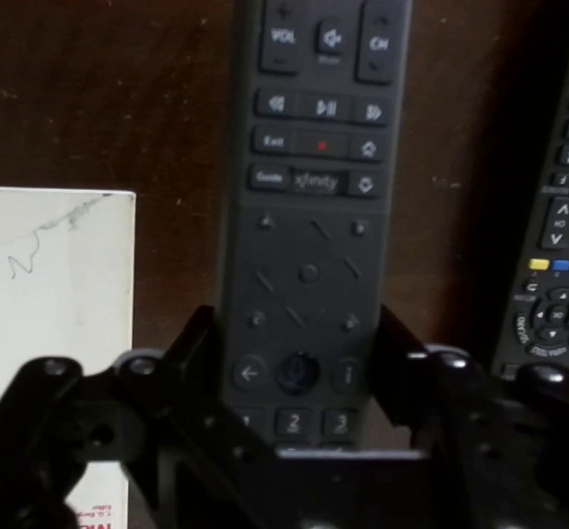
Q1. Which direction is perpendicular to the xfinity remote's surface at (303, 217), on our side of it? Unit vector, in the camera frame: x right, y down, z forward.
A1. [0.31, 0.12, -0.94]

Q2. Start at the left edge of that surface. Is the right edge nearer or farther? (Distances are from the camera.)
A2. farther

